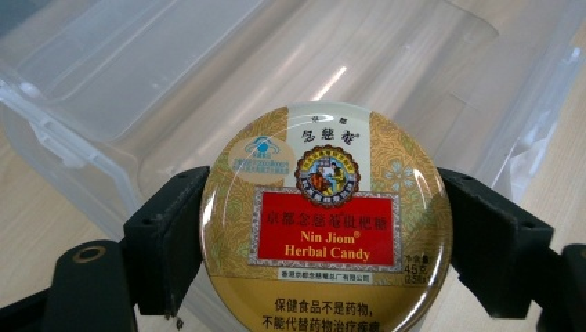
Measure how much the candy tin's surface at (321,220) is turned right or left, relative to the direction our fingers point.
0 deg

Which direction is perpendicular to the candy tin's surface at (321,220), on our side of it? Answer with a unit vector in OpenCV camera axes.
[-0.01, -0.22, -0.98]

